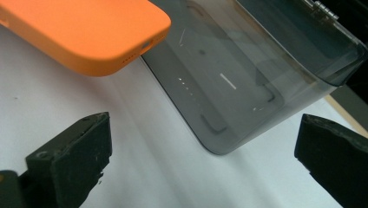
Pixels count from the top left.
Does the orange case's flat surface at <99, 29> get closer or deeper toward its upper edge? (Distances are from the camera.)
deeper
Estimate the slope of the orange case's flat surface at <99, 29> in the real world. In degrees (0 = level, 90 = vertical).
3°
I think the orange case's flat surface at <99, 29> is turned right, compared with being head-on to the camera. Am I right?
yes
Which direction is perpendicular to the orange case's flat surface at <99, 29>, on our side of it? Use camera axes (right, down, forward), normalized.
x=0.41, y=-0.57, z=-0.71
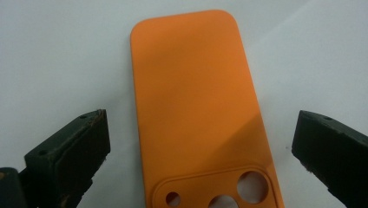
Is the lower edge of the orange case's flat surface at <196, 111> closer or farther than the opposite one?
closer
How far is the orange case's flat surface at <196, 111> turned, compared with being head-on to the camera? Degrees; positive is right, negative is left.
3
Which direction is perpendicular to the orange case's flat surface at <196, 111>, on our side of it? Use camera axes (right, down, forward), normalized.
x=-0.01, y=-0.23, z=-0.97
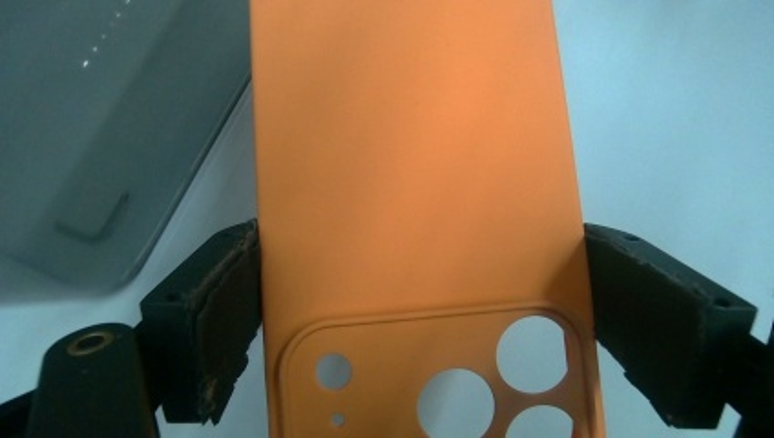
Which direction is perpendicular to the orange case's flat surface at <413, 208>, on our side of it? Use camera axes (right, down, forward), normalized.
x=-0.01, y=-0.11, z=-0.99
